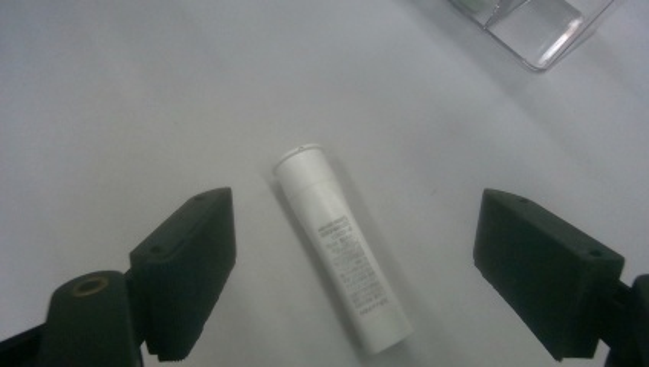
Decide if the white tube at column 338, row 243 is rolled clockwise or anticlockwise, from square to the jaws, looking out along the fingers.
anticlockwise
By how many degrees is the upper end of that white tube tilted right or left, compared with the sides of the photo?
28 deg left
